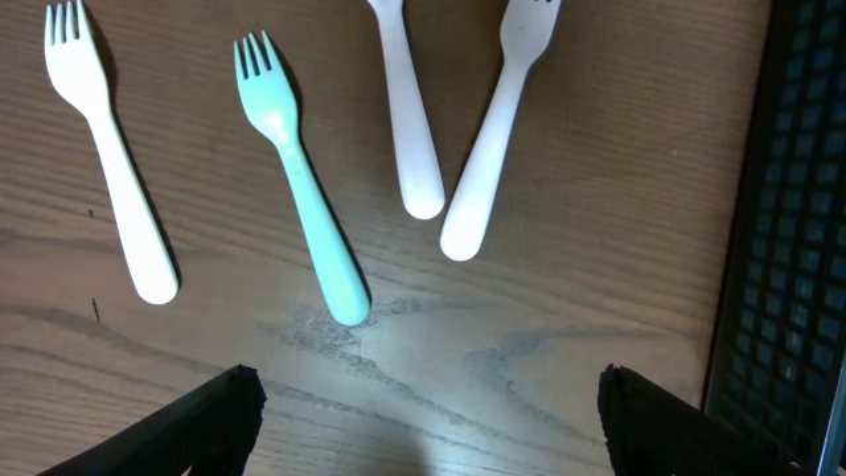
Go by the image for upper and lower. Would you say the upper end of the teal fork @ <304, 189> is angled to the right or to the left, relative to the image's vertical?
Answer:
to the left
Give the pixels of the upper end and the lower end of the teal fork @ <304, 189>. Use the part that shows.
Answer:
<245, 35> and <356, 324>
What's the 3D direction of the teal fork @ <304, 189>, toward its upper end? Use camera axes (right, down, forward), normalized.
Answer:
(-0.32, -0.93, -0.17)
